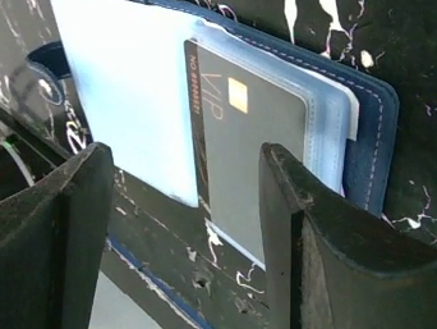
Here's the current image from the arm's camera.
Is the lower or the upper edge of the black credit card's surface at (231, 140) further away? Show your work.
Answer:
Normal (right, down, forward): (-0.73, 0.48, -0.49)
Result: Lower
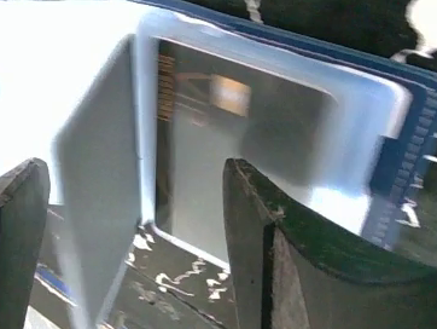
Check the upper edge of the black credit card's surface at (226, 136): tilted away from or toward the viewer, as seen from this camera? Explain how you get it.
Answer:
Normal (right, down, forward): (-0.42, 0.60, -0.68)
Result: Toward
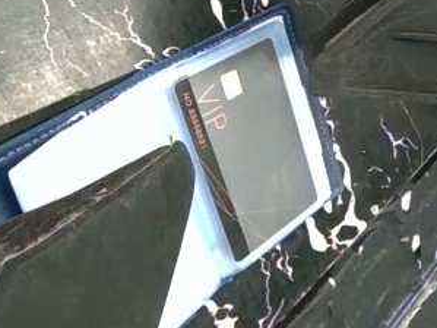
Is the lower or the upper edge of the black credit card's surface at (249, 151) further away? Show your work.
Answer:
Normal (right, down, forward): (0.59, 0.13, -0.80)
Result: Lower
